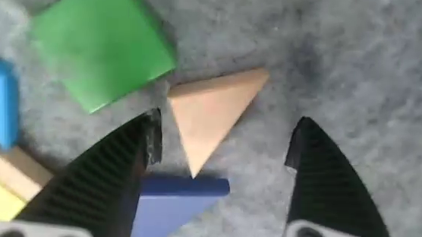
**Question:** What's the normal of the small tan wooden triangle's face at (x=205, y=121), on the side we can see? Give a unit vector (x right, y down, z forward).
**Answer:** (-0.03, 0.56, -0.83)

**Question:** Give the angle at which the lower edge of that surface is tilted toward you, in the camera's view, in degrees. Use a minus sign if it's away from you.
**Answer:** -35

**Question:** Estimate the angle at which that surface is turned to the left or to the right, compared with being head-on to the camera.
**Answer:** 3 deg left

